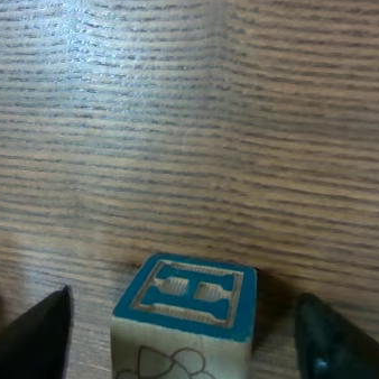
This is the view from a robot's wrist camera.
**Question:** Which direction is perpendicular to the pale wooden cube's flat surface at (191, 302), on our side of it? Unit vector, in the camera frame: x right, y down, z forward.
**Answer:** x=0.04, y=-0.94, z=-0.34

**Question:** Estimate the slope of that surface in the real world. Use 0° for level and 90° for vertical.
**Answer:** 88 degrees

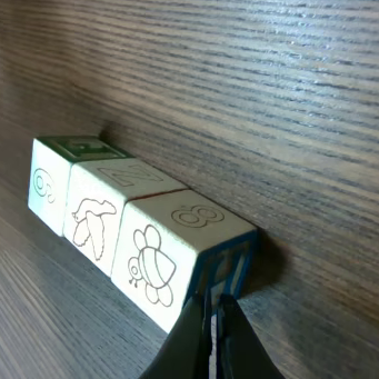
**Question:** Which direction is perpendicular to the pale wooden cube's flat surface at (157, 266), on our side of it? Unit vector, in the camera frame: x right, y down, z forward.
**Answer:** x=-0.67, y=0.11, z=-0.74

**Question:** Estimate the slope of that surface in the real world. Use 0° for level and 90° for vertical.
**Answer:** 1 degree

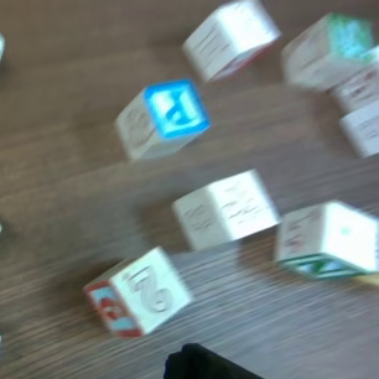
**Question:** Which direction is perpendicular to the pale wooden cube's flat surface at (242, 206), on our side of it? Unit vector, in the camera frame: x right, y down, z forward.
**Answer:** x=0.55, y=-0.32, z=-0.78

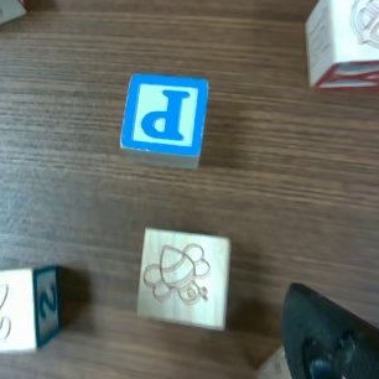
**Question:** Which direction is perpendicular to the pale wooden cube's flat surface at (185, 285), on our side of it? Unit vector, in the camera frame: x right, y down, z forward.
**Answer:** x=0.01, y=-0.07, z=-1.00

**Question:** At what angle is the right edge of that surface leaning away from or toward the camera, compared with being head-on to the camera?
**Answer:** 0 degrees

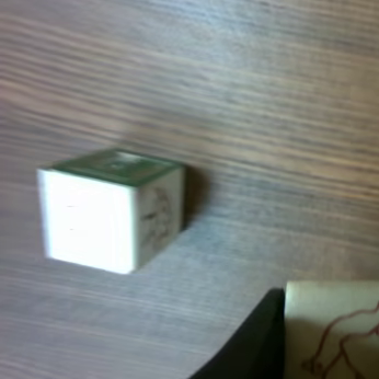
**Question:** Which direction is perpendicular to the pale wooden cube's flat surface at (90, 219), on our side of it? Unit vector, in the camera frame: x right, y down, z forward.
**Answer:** x=-0.46, y=0.29, z=-0.84

